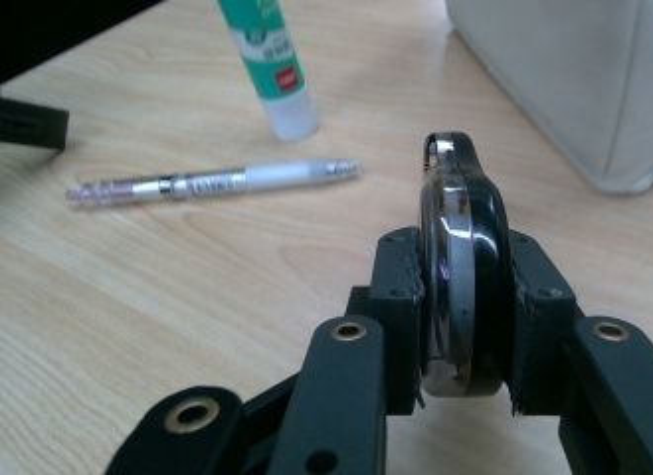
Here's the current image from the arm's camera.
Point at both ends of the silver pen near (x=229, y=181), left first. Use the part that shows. (x=66, y=198) and (x=359, y=168)
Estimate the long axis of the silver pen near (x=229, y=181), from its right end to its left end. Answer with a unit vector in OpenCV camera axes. [-0.95, 0.08, 0.30]
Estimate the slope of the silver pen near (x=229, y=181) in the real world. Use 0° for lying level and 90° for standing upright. 0 degrees.
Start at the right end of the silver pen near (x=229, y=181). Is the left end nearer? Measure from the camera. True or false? False.
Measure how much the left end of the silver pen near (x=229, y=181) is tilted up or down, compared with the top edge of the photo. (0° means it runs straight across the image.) Down by 6 degrees.
